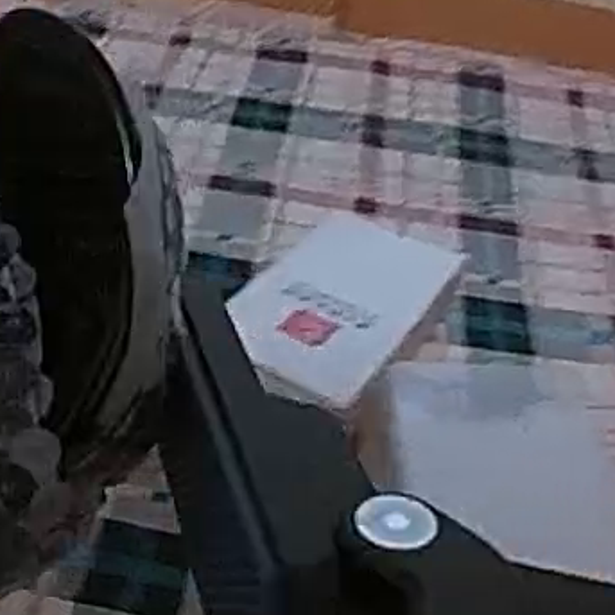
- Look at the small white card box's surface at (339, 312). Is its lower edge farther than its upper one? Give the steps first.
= Normal (right, down, forward): [0.19, -0.80, -0.57]
Result: no
